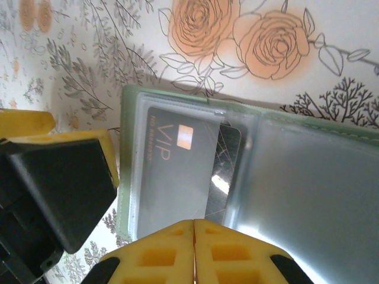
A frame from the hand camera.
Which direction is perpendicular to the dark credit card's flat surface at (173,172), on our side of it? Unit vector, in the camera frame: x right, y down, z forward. [-0.62, 0.11, -0.77]
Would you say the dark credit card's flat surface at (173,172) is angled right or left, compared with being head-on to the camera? Left
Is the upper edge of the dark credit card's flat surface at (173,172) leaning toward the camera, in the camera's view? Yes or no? Yes
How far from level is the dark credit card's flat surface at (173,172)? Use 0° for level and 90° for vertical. 2°
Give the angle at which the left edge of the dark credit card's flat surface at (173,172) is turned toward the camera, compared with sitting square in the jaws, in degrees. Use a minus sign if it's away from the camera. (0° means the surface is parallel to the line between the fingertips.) -38
